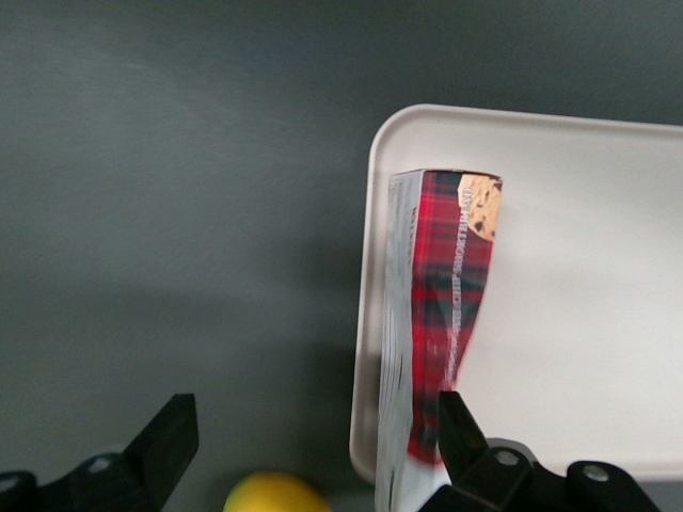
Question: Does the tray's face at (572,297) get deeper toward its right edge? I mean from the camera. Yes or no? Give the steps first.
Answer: Normal (right, down, forward): x=0.10, y=0.17, z=-0.98
Result: yes

